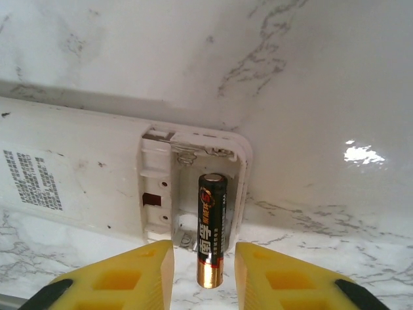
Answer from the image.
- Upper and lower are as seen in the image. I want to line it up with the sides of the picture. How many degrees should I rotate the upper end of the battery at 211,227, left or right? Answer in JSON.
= {"turn": "left", "degrees": 2}
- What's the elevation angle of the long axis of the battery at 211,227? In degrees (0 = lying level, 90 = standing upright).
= 7°
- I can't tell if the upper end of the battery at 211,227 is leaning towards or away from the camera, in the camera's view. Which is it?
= Towards
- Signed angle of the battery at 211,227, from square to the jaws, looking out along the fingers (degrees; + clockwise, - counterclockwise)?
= 2
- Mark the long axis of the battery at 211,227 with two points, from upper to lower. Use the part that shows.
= 213,173 and 209,287
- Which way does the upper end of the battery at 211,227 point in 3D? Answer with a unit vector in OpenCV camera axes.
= (0.03, -0.94, -0.33)
